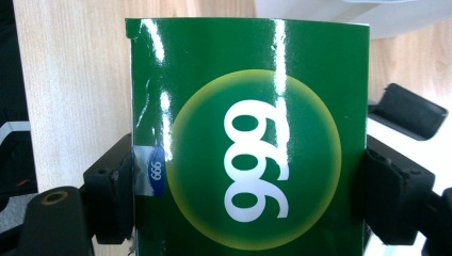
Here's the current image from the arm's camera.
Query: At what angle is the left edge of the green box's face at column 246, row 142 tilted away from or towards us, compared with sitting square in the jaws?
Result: 2° towards us
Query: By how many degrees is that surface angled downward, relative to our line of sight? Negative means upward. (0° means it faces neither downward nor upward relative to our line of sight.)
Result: 10
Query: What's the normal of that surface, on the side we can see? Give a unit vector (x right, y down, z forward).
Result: x=0.05, y=0.11, z=-0.99
